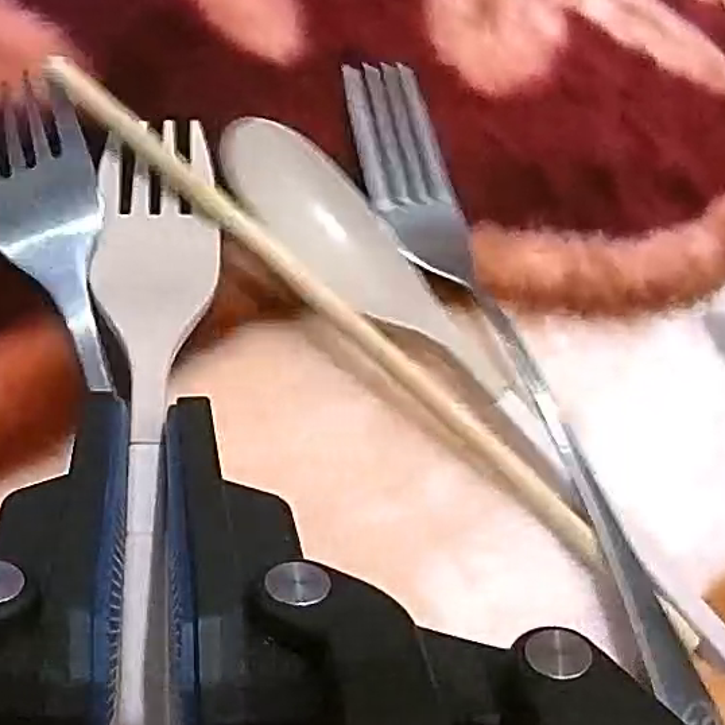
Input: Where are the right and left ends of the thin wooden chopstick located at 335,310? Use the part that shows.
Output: 614,563 and 48,59
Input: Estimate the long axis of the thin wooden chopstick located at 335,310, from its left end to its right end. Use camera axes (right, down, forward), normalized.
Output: (0.74, 0.66, 0.13)
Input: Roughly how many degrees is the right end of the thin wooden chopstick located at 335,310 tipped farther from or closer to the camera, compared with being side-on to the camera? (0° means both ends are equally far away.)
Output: 4° farther
